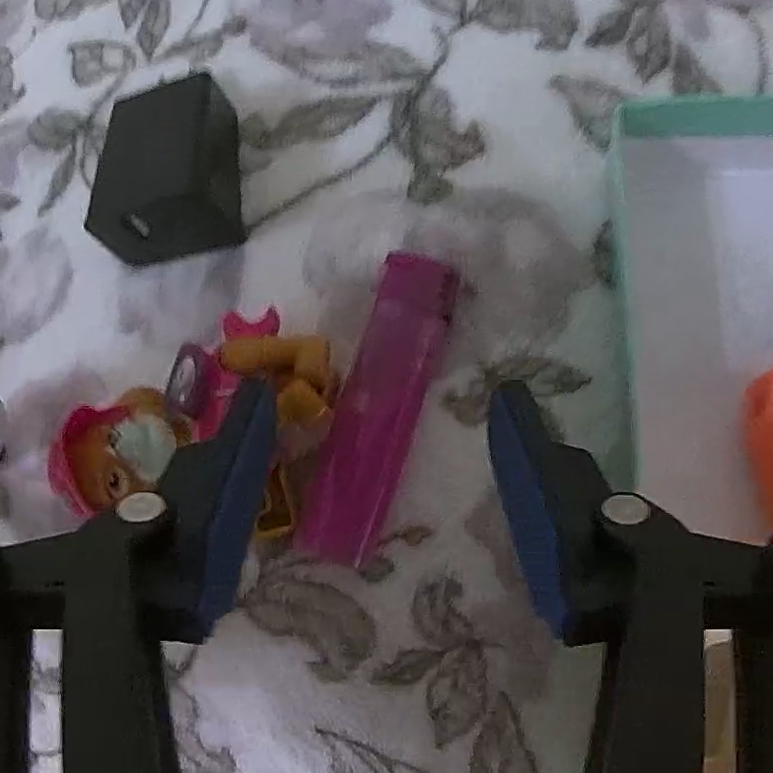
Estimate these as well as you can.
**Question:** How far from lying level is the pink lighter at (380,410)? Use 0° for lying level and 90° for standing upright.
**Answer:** 2 degrees

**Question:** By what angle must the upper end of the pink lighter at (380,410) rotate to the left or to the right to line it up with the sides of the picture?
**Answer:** turn it 19 degrees left

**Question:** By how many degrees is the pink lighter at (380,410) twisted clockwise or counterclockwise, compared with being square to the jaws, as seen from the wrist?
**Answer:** 22 degrees CW

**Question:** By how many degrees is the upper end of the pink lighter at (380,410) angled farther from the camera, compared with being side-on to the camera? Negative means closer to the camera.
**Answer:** 2

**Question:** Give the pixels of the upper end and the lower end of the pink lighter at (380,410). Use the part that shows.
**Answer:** (430,258) and (328,560)

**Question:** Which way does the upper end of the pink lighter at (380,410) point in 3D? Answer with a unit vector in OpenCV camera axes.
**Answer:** [0.31, -0.95, 0.08]

